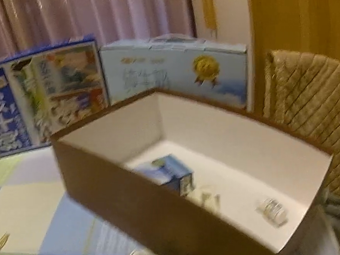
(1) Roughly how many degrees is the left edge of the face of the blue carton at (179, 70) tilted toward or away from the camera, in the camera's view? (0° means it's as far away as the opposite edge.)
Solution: away by 14 degrees
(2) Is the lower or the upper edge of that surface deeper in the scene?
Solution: lower
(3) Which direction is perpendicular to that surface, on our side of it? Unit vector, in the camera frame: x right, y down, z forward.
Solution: x=-0.28, y=0.42, z=-0.86
